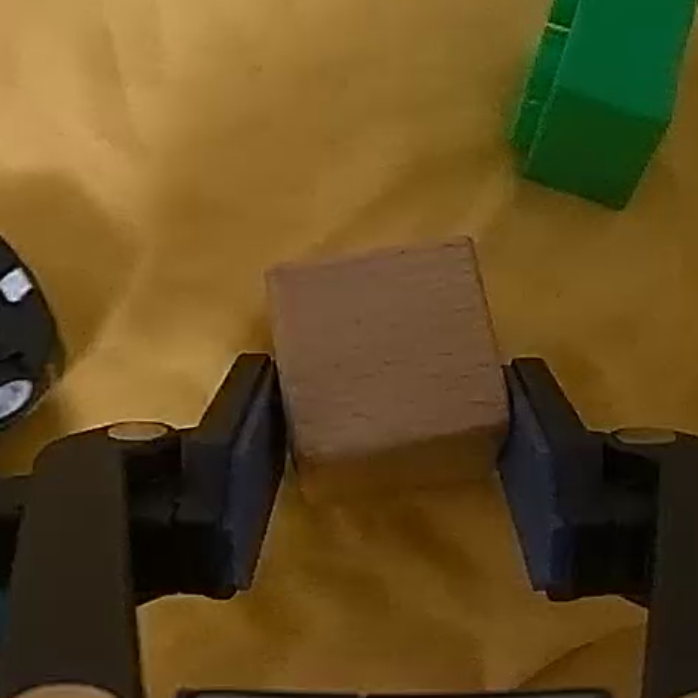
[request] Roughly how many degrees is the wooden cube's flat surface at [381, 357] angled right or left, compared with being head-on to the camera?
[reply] 3° left.
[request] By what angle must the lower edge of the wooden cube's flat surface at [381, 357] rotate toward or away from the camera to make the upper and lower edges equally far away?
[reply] Turn it 20° away from the camera.
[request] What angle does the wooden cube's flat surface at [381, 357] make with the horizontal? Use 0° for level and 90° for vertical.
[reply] 12°.
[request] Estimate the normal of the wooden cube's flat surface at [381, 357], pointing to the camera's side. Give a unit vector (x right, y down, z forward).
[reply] (-0.08, -0.35, -0.93)
